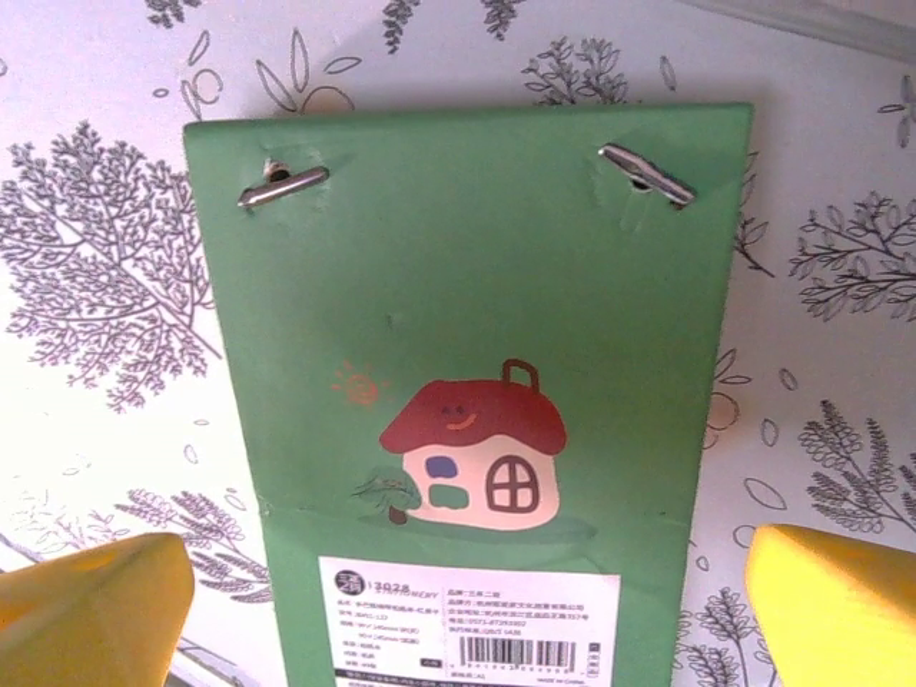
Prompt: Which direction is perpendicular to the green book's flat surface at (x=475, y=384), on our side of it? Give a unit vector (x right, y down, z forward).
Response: (-0.10, 0.34, -0.93)

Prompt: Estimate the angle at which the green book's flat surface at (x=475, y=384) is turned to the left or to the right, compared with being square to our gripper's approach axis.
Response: left by 6 degrees

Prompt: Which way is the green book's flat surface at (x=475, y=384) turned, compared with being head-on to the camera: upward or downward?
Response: down

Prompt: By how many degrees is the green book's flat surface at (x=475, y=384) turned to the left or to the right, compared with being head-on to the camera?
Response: left by 4 degrees

